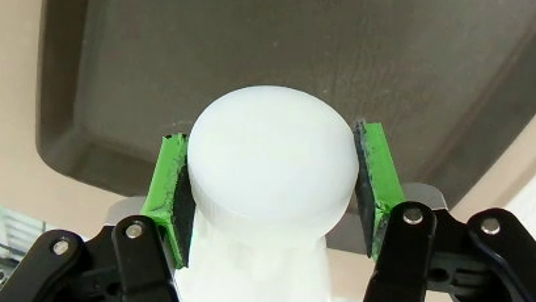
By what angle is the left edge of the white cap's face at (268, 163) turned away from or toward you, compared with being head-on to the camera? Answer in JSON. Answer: {"direction": "toward", "degrees": 4}
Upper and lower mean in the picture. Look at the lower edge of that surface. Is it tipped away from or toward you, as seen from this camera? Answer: Toward
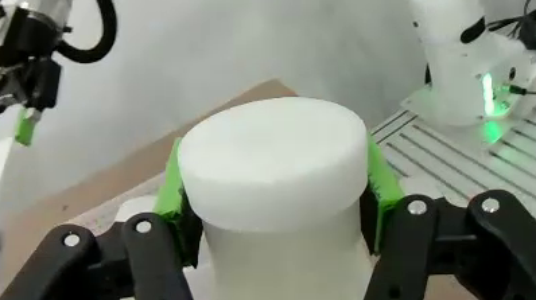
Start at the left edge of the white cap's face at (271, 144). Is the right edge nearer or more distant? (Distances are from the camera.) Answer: Nearer
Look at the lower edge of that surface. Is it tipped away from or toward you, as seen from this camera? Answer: Toward
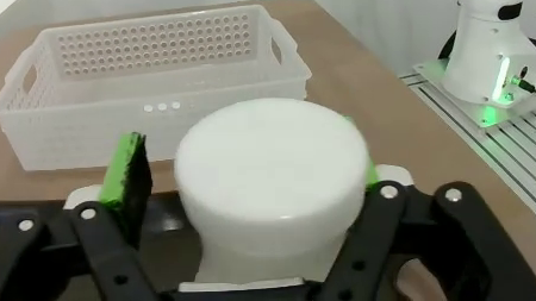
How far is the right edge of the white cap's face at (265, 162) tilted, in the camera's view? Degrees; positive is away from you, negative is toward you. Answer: -6
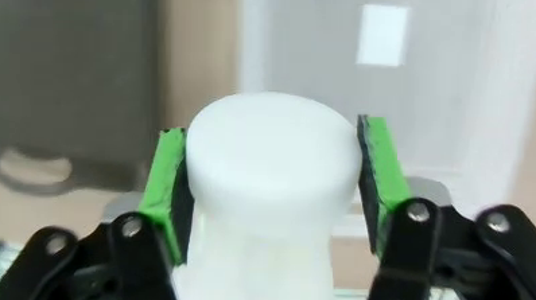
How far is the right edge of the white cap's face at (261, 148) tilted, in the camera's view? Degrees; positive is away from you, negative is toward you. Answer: 0
